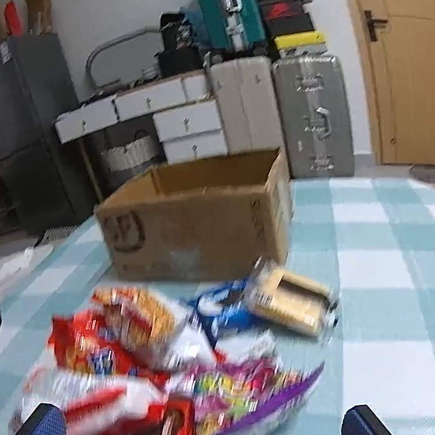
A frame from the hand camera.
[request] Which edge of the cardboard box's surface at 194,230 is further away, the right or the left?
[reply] Left.
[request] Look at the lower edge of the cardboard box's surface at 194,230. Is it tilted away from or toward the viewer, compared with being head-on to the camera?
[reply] Away.
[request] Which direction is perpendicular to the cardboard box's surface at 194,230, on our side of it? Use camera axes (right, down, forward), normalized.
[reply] [-0.32, 0.38, -0.86]
